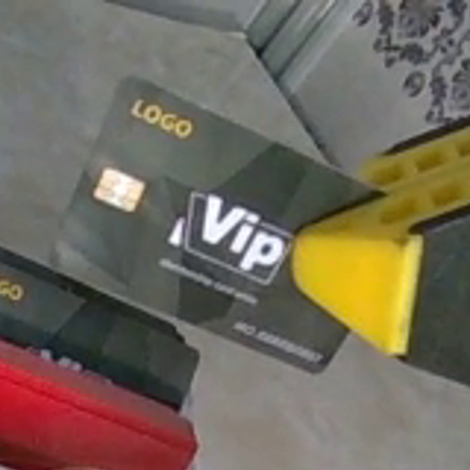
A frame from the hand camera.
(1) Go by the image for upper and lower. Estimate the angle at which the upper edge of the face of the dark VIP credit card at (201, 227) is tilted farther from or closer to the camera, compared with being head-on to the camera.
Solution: Closer to the camera by 24 degrees.
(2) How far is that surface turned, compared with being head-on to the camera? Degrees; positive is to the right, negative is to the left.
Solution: 3
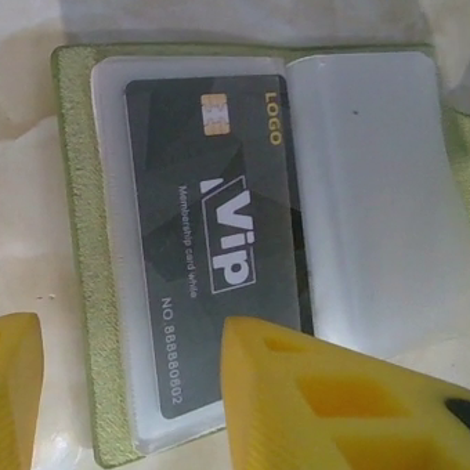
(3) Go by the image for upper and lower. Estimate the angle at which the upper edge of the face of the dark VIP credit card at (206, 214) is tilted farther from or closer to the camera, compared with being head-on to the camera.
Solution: Closer to the camera by 4 degrees.
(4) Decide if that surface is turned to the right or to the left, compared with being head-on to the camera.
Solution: To the right.
